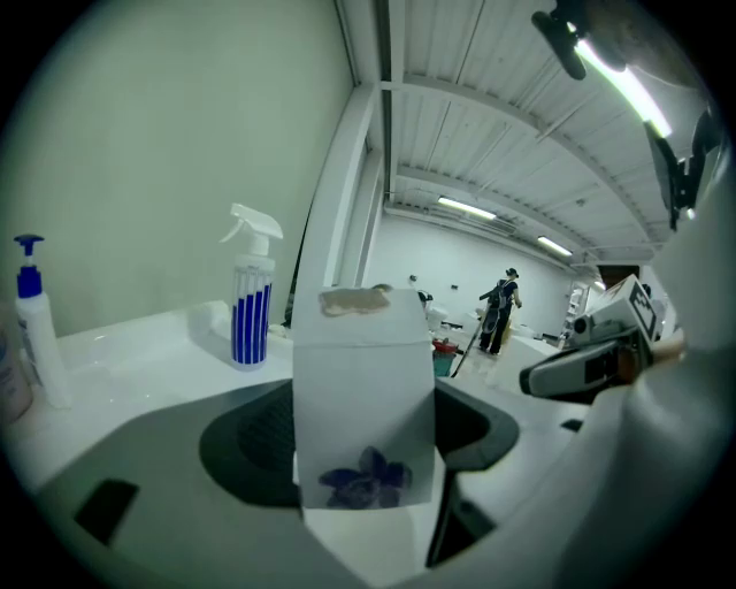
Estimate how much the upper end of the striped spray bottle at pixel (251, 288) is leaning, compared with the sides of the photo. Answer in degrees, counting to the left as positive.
-5

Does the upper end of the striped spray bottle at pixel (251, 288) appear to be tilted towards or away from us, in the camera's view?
towards

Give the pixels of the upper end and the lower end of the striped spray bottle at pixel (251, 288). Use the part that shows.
(264, 209) and (249, 368)

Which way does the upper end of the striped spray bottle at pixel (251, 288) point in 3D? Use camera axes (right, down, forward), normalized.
x=0.16, y=-0.98, z=-0.08

